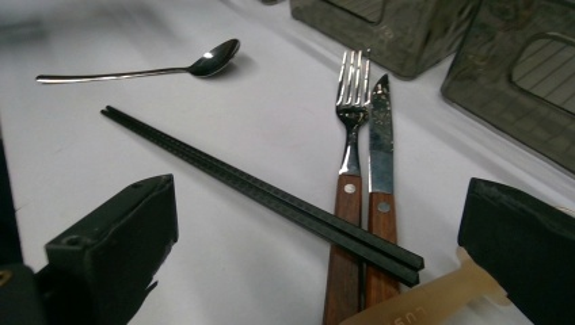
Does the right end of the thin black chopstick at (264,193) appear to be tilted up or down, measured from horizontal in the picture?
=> down
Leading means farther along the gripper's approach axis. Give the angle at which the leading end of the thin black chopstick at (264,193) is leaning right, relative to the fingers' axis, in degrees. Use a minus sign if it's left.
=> -57
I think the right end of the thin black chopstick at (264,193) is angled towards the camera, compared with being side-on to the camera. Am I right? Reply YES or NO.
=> YES
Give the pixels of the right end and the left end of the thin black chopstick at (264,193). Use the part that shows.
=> (421,275) and (103,109)
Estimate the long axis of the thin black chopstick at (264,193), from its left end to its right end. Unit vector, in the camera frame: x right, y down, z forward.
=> [0.82, 0.37, -0.43]
